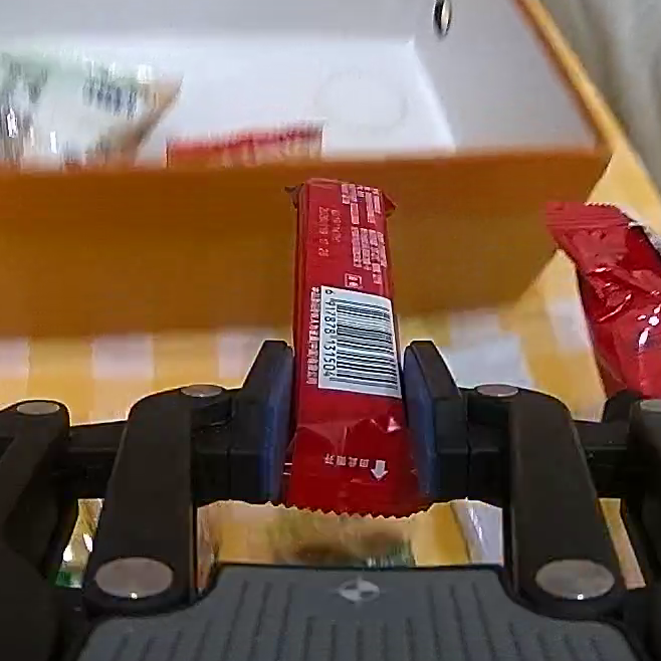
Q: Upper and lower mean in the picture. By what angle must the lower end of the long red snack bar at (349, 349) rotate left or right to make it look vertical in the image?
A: Turn it left by 2 degrees.
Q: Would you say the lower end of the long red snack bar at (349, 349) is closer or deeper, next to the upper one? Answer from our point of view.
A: Closer.
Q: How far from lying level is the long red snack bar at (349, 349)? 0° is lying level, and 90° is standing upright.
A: 15 degrees.
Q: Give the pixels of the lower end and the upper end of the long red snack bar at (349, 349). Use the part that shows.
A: (354, 517) and (344, 179)
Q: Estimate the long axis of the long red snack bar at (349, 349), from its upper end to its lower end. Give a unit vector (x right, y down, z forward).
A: x=0.00, y=0.71, z=-0.70
